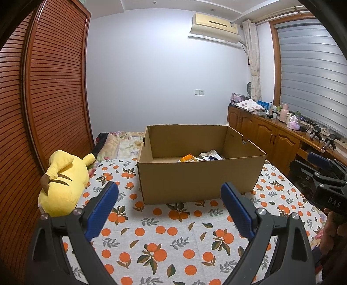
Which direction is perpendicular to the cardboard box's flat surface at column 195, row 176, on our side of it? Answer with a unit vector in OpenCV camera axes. [0.11, 0.44, -0.89]
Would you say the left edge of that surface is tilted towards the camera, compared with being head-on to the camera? Yes.
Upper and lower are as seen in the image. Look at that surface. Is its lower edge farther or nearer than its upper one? Farther.
